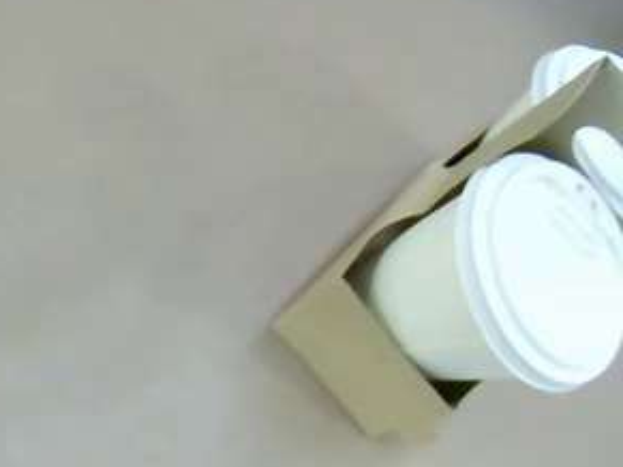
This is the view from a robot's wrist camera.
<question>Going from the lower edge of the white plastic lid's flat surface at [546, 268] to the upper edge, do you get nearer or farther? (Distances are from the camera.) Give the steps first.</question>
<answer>Normal (right, down, forward): [0.40, -0.24, -0.89]
Result: farther</answer>
